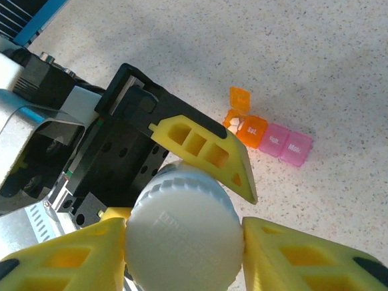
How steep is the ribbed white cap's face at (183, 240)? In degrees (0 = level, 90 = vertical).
24 degrees
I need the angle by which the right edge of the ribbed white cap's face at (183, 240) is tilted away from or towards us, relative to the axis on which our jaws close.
2 degrees towards us
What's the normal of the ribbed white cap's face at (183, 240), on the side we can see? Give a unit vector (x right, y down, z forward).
x=0.02, y=0.05, z=-1.00
